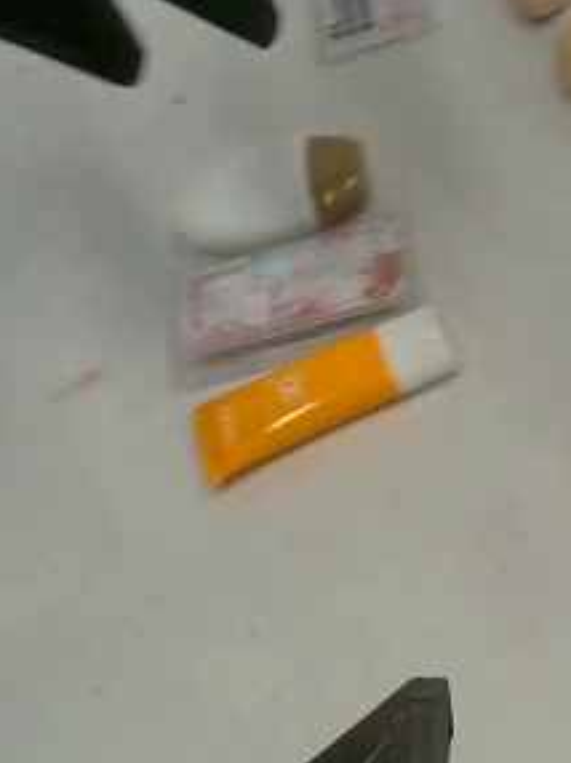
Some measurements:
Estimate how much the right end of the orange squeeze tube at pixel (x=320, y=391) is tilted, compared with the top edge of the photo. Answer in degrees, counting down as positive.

-26

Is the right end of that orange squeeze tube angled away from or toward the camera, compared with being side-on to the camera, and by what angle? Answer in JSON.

{"direction": "toward", "degrees": 7}

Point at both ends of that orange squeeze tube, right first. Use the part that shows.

(x=442, y=332) and (x=193, y=453)

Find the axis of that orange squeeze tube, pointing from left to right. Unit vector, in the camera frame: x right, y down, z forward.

[0.88, -0.45, -0.15]

